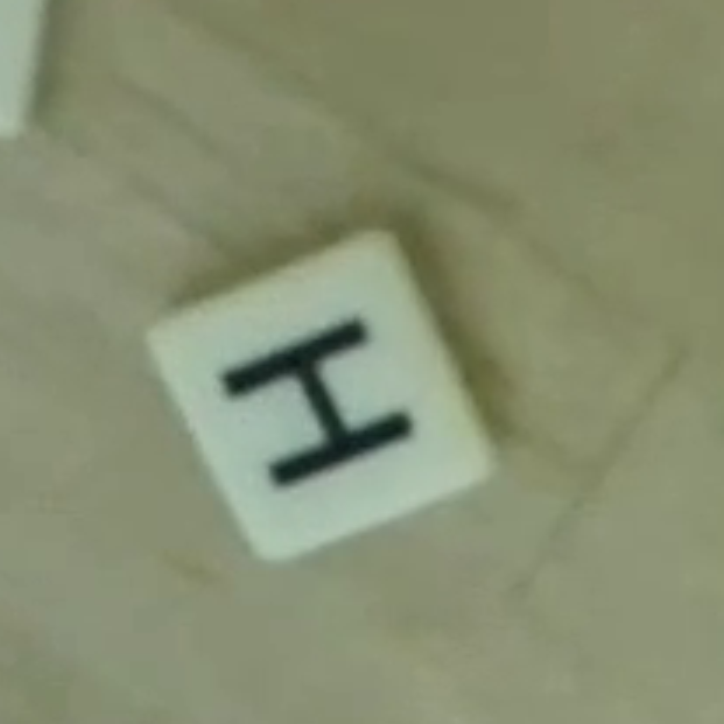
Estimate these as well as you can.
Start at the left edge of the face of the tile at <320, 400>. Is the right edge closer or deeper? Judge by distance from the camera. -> closer
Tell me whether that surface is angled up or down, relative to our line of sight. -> down
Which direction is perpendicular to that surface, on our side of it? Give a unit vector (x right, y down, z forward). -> x=-0.21, y=0.23, z=-0.95
